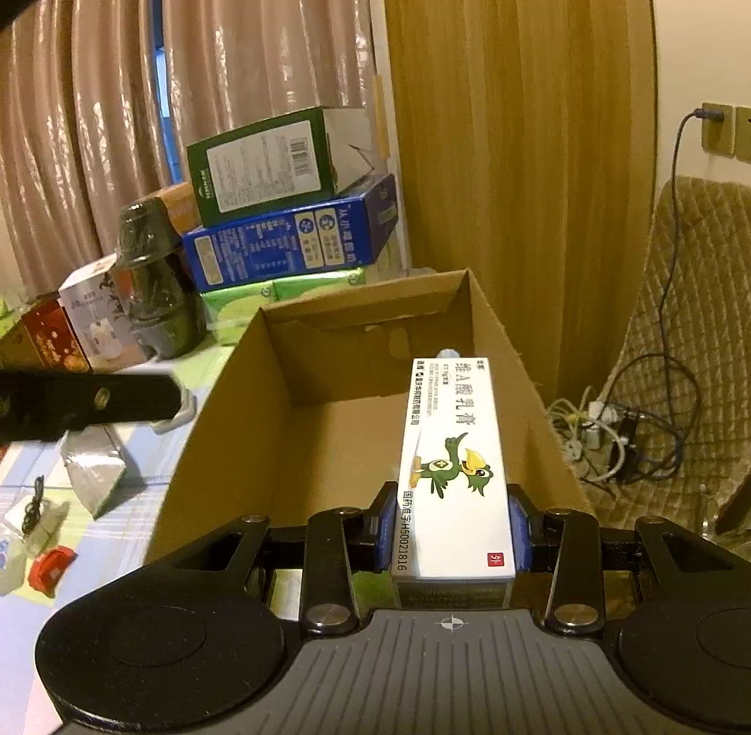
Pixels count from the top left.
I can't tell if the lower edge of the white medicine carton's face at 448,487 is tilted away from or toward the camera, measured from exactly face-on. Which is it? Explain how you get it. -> Normal (right, down, forward): x=-0.12, y=-0.83, z=-0.54
Result: toward the camera
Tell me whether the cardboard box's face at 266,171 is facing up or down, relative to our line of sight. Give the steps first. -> Normal (right, down, forward): x=-0.15, y=0.56, z=-0.81
Result: down
